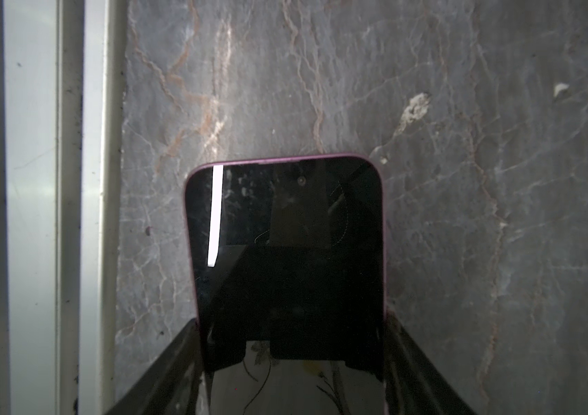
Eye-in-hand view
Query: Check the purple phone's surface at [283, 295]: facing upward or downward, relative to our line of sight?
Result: Downward.
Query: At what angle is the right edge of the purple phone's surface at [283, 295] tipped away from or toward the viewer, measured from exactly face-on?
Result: 2 deg toward the viewer.
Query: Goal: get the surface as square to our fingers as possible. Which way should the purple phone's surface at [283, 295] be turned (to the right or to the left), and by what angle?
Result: Turn it 1 deg to the right.
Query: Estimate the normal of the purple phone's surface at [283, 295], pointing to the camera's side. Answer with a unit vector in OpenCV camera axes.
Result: x=0.01, y=0.16, z=-0.99
